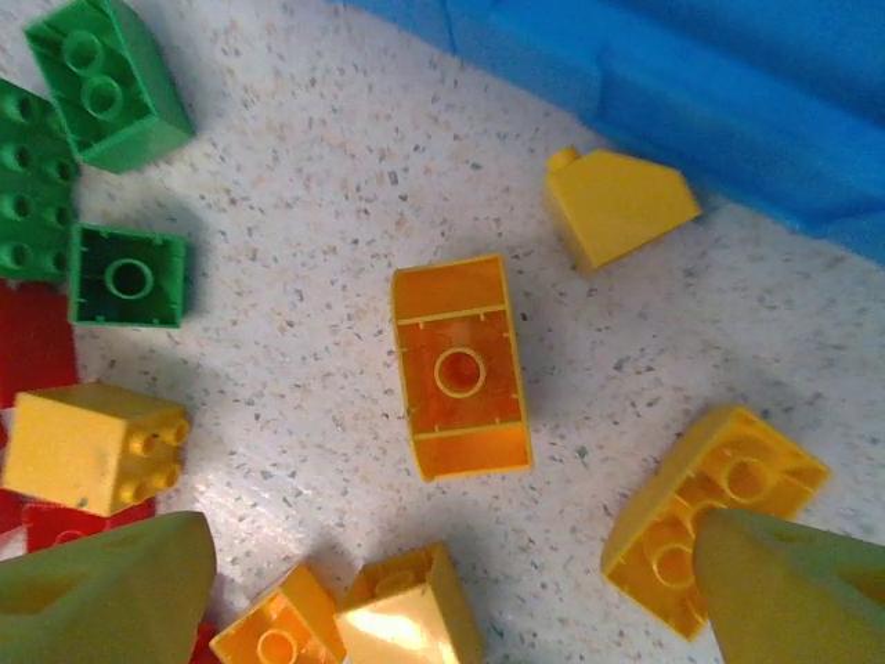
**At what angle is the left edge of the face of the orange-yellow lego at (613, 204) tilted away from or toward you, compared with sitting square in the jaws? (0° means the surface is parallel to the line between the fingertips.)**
Away by 7 deg.

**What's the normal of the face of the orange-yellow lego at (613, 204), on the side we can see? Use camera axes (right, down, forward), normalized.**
[-0.13, -0.01, -0.99]

